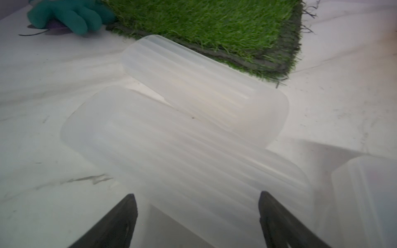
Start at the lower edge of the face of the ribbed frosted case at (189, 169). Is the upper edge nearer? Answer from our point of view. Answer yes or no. no
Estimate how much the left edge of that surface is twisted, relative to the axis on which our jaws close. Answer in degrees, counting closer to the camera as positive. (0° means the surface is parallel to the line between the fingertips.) 0
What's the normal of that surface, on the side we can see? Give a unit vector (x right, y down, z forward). (0.01, -0.52, -0.86)
